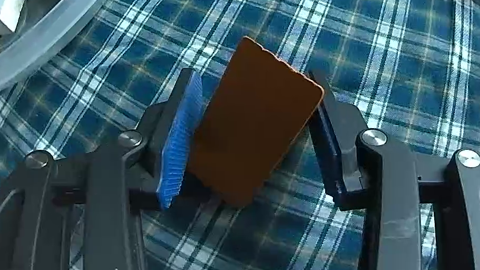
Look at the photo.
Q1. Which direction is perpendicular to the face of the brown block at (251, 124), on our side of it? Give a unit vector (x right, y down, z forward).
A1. [-0.41, 0.32, -0.85]

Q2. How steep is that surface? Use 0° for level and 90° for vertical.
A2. 38 degrees

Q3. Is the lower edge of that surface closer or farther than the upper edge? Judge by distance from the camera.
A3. Farther

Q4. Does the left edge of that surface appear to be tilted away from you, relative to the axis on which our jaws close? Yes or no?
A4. Yes

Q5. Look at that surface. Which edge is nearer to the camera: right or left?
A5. The right edge

